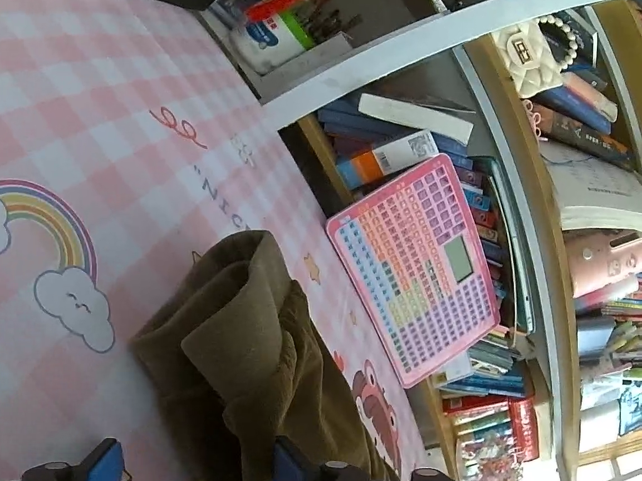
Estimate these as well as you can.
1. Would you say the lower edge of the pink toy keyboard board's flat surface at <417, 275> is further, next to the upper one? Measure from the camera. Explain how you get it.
Normal (right, down, forward): (0.32, 0.22, -0.92)
Result: Yep
